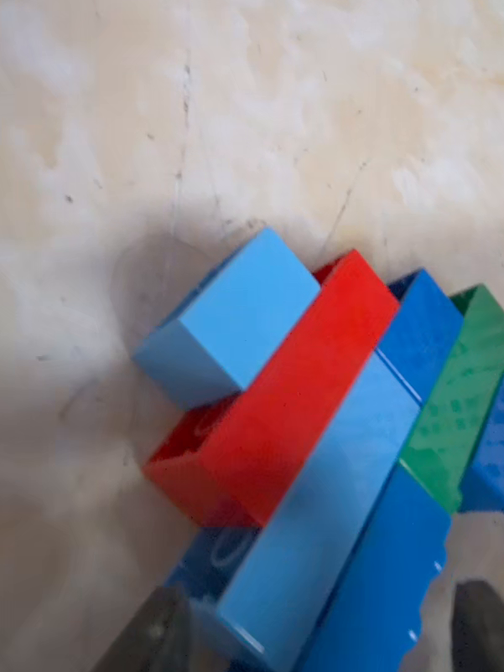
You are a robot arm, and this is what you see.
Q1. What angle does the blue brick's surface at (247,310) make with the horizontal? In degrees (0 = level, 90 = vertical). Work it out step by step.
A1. Normal (right, down, forward): x=0.46, y=-0.22, z=-0.86
Up: x=0.48, y=-0.23, z=-0.85
Result: 2 degrees.

